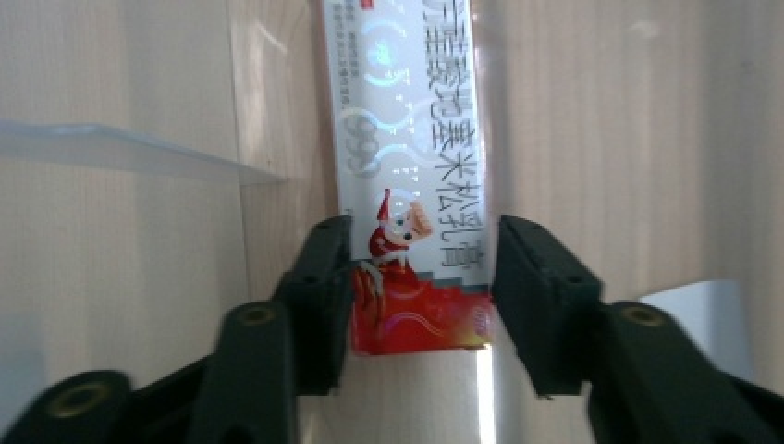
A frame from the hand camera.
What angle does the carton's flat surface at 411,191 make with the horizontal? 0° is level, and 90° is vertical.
2 degrees
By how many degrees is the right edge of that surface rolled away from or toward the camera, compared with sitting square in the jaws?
toward by 1 degree
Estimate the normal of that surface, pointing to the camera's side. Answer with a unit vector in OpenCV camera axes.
(-0.01, 0.06, -1.00)
